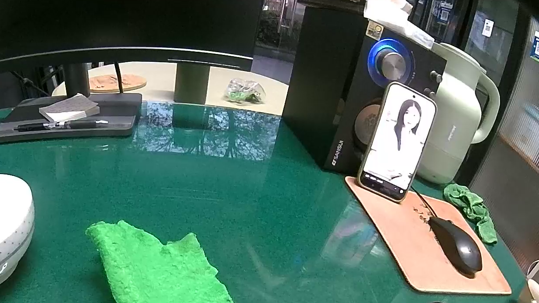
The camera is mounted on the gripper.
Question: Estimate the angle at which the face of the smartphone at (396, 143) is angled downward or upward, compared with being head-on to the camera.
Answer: 10 degrees down.

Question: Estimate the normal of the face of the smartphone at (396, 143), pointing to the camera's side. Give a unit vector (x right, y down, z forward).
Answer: x=-0.07, y=0.20, z=-0.98

